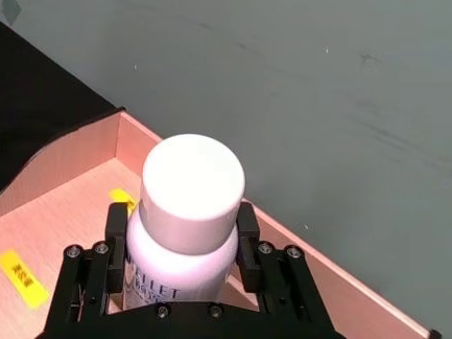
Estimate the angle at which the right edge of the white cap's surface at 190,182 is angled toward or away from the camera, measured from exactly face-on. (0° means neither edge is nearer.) 7 deg away
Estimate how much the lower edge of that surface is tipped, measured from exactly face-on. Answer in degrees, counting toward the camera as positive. 38
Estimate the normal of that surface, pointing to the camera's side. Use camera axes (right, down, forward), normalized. x=0.15, y=-0.64, z=-0.75
